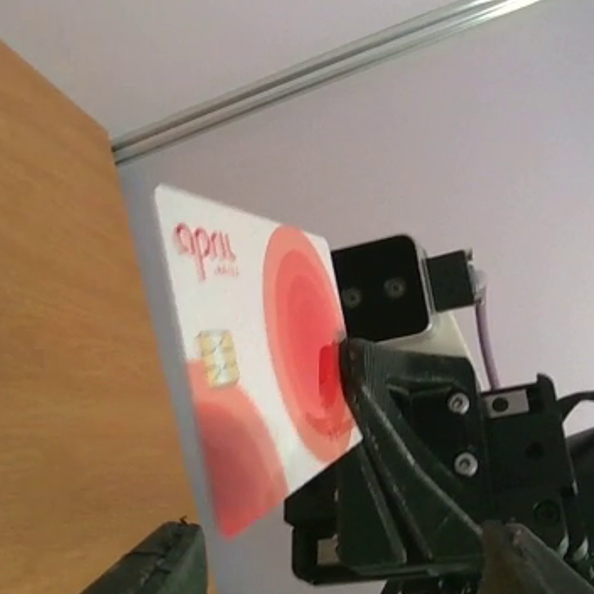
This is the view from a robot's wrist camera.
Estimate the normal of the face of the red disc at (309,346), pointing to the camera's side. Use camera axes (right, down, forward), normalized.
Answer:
(0.92, -0.20, -0.33)
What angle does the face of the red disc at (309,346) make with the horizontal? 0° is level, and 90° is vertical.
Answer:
11°
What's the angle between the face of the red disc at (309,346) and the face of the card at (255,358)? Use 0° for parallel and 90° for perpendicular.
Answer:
0°
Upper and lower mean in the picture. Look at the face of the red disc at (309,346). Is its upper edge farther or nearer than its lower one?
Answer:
farther
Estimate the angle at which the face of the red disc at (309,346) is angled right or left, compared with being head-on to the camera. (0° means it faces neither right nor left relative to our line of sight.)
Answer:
71° right
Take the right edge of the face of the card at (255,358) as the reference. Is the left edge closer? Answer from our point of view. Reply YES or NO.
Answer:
YES
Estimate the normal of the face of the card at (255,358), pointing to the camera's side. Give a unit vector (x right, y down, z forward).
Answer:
(0.93, -0.19, -0.32)
